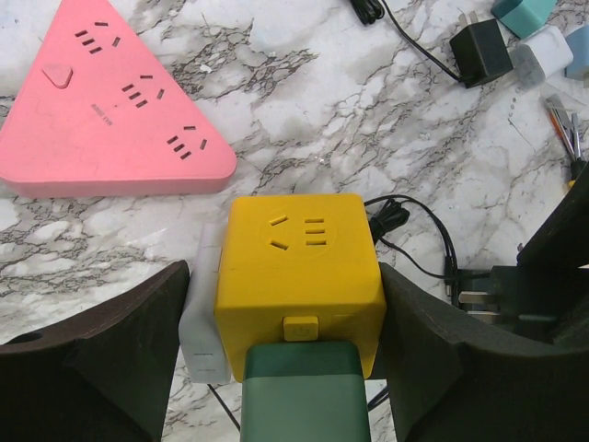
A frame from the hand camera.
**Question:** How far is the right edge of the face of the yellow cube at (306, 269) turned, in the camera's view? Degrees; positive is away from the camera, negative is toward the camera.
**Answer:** 0

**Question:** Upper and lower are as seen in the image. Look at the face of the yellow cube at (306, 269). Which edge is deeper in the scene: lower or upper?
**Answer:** The upper edge

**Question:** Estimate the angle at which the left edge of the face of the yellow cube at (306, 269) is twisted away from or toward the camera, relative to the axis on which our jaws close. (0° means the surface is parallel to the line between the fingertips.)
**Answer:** 1° away from the camera

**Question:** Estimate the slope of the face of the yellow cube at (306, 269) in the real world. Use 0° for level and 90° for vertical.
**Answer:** 46°

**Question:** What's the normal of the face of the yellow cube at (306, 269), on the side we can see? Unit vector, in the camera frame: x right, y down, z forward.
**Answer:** x=-0.02, y=-0.75, z=-0.66

